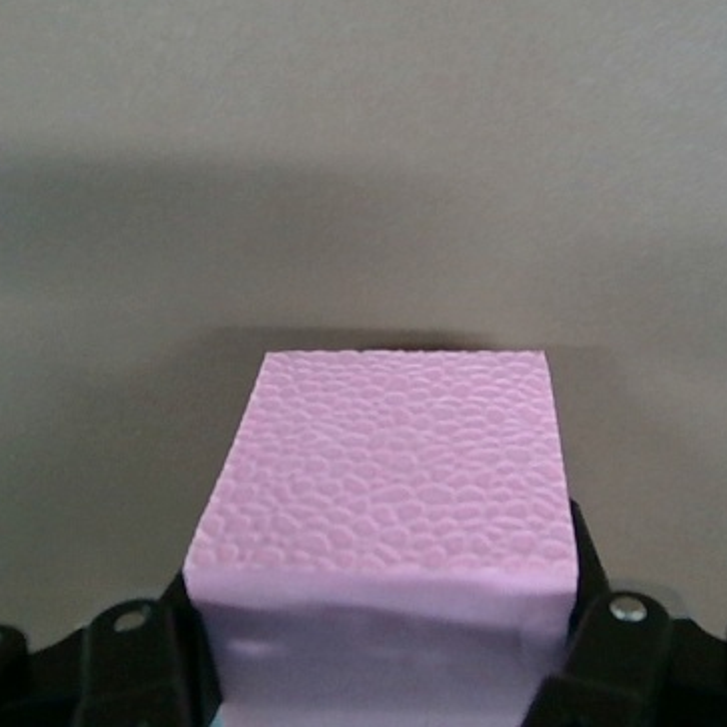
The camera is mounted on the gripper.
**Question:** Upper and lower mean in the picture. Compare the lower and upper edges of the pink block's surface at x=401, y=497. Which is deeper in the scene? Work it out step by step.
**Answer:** Normal (right, down, forward): (-0.05, -0.84, -0.54)
Result: upper

